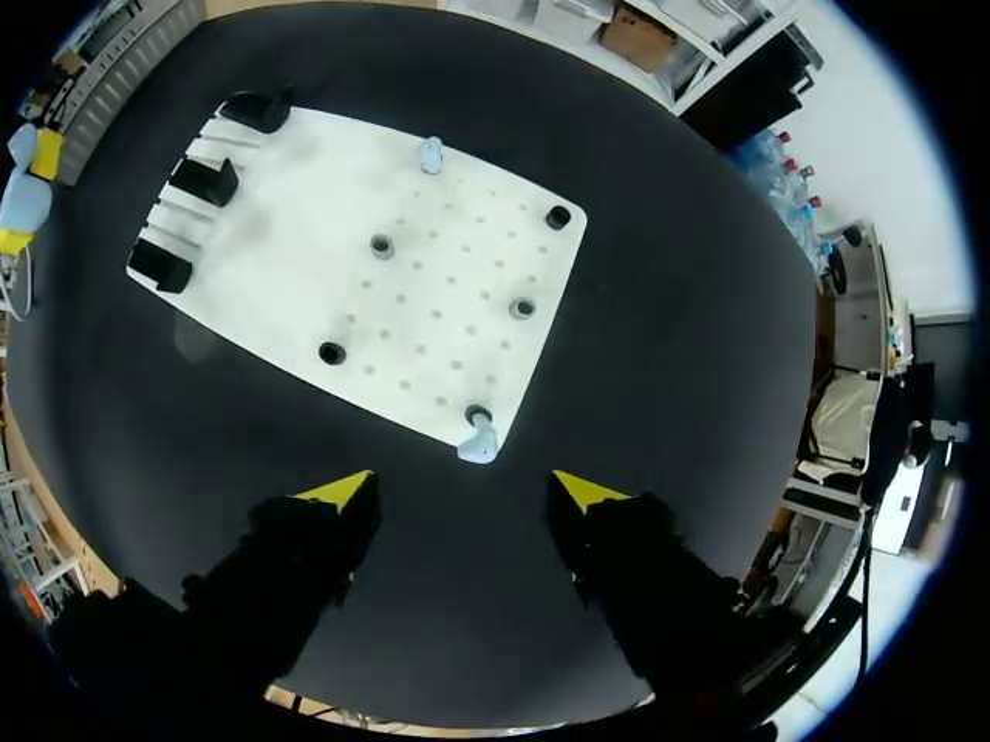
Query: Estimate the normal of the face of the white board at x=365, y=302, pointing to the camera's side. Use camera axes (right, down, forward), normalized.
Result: [0.22, 0.03, -0.98]
